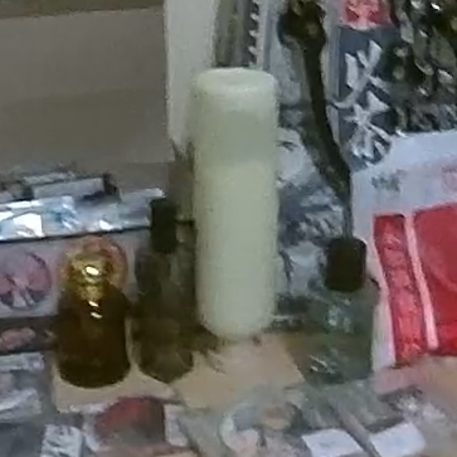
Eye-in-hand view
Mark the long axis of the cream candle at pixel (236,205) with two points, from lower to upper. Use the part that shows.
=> (238,343) and (233,67)
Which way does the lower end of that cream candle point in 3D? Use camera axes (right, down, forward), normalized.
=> x=0.02, y=0.92, z=0.38
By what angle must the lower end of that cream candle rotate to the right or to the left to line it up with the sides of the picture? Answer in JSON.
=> {"turn": "left", "degrees": 1}
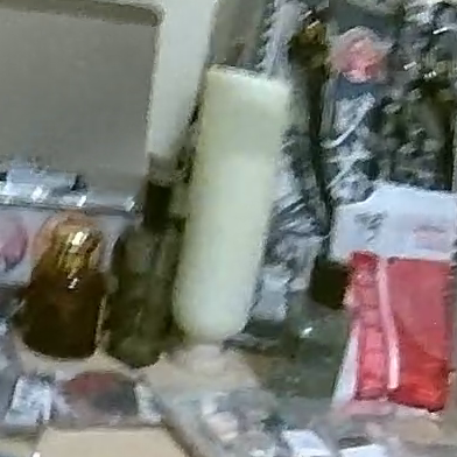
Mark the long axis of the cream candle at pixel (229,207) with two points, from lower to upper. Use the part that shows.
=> (203,344) and (250,71)
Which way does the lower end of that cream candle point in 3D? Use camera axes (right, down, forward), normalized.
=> x=-0.20, y=0.96, z=0.21
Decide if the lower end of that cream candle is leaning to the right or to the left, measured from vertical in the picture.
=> Left.
